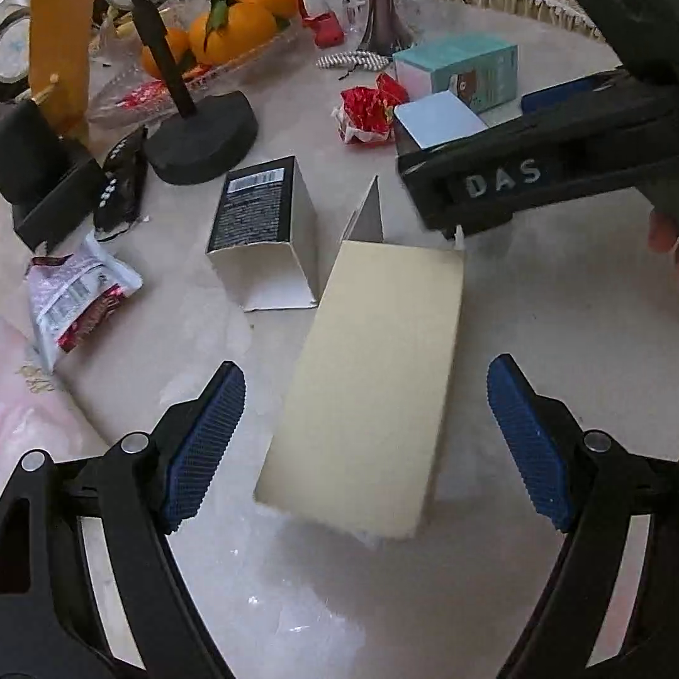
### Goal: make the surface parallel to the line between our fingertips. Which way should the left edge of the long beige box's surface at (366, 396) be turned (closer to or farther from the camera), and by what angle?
Turn it 9° closer to the camera.

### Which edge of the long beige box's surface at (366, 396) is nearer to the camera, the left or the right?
Right.

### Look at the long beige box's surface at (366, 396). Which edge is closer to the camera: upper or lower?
Lower.

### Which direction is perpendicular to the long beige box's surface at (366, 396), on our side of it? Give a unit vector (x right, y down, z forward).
x=-0.20, y=-0.46, z=-0.86

